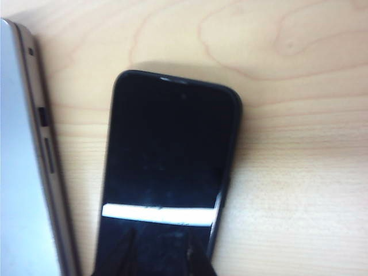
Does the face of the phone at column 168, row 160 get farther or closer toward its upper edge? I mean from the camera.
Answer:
closer
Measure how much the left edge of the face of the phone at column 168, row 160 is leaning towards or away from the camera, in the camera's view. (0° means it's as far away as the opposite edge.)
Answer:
23° away
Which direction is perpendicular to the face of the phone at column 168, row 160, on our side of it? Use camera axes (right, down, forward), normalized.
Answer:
(-0.32, 0.14, -0.94)
